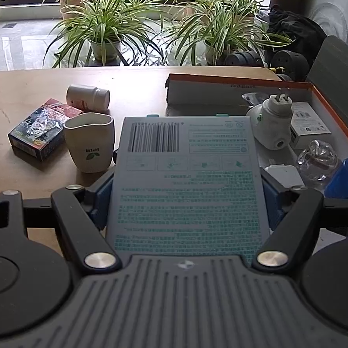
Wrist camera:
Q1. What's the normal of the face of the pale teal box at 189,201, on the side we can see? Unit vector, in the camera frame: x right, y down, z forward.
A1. (0.03, -0.50, -0.86)

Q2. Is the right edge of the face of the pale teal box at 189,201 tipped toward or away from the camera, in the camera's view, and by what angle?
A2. 4° away from the camera

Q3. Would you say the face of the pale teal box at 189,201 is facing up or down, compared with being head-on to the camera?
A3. Up

